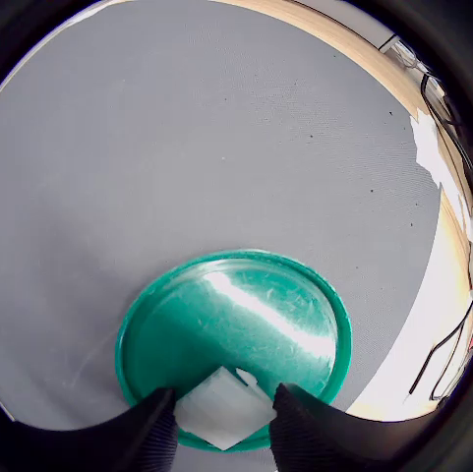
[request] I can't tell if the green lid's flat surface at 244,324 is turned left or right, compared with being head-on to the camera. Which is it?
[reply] Right
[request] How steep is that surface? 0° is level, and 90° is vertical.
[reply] 1°
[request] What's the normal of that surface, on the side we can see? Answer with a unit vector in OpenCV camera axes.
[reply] x=0.14, y=-0.10, z=-0.98
